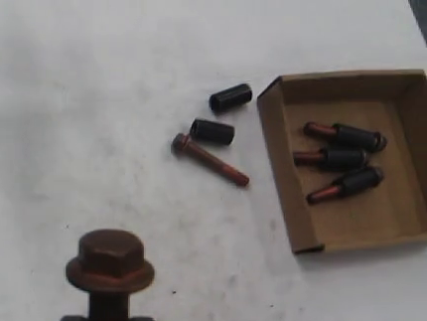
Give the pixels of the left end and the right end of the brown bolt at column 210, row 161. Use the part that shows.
column 173, row 139 and column 248, row 183
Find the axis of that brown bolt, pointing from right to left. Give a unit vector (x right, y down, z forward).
x=-0.82, y=-0.51, z=-0.27
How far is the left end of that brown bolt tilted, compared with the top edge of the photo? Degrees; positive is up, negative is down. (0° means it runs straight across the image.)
31
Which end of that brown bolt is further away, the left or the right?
right
